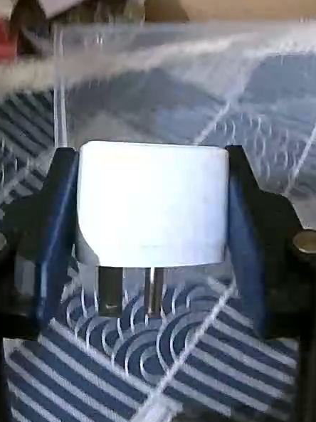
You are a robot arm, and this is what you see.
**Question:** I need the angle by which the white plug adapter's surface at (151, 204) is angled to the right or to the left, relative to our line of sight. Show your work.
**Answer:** Normal (right, down, forward): (0.09, 0.07, -0.99)
Result: right by 4 deg

